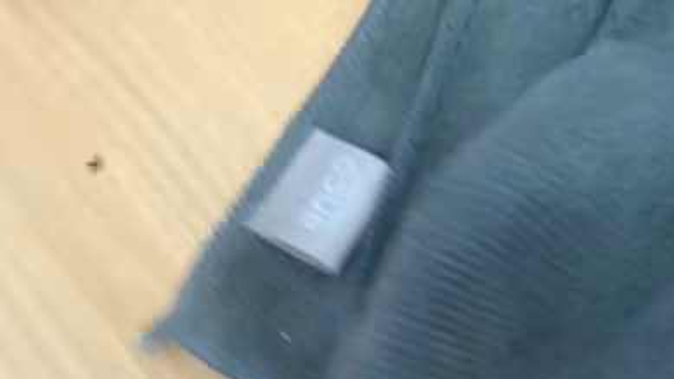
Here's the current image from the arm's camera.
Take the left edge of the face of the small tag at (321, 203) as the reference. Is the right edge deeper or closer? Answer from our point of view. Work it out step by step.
Normal (right, down, forward): [-0.19, -0.48, -0.86]
Result: Closer.
